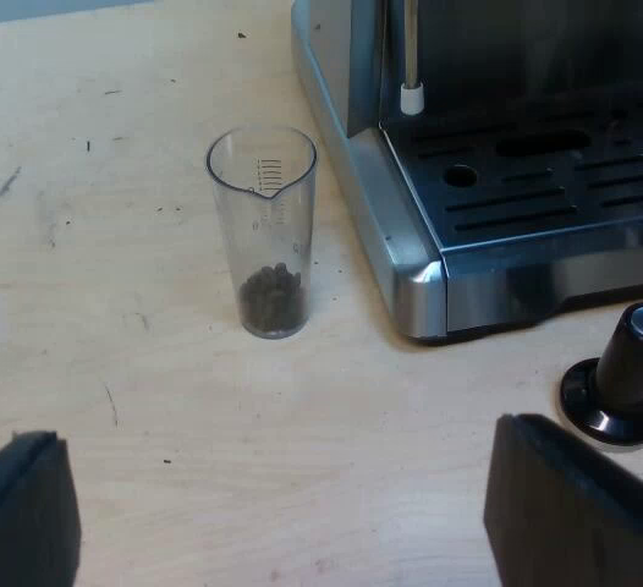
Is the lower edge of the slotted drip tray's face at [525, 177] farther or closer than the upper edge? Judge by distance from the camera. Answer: closer
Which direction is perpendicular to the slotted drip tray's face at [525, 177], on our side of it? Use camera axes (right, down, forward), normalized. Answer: x=0.01, y=-0.67, z=-0.74
